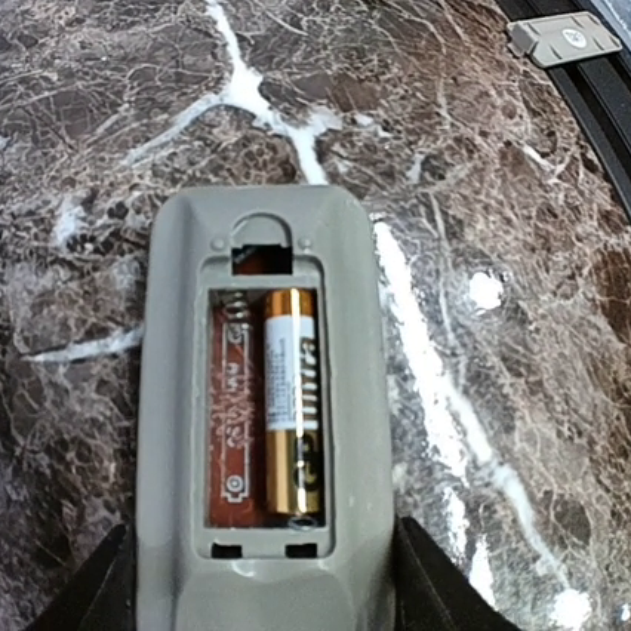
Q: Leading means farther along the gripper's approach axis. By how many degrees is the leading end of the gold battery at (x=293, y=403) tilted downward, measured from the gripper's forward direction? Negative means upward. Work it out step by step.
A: Ends: upper (x=288, y=289); lower (x=297, y=518)
Axis, lower to upper (right, down, forward): x=-0.06, y=-0.95, z=0.30
Fingers: x=-0.10, y=-0.47, z=0.88
Result: -44
